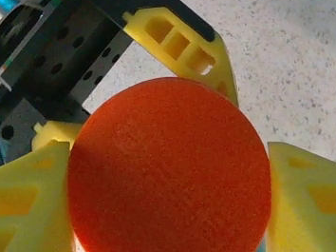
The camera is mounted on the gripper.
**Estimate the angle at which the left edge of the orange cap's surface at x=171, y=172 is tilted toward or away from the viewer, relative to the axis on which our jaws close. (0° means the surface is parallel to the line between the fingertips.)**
0°

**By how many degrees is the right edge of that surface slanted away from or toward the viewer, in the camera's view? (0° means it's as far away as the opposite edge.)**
0°

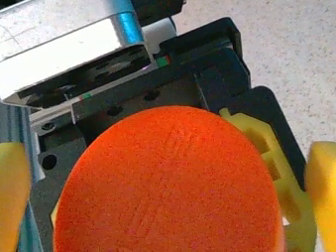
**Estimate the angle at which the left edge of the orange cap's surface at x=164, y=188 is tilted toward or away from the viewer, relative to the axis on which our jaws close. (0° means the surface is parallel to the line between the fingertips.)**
away by 9°

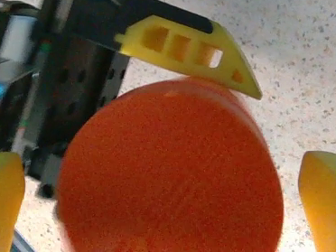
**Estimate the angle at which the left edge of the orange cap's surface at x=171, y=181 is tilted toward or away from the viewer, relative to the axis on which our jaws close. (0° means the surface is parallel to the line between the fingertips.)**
away by 9°

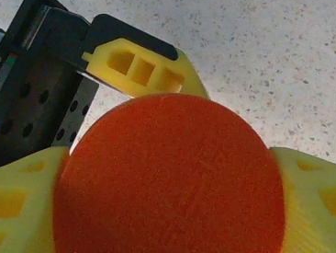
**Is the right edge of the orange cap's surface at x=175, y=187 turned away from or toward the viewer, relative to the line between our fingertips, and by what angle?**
away by 5°

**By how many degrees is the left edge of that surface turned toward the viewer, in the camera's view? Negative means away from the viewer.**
5

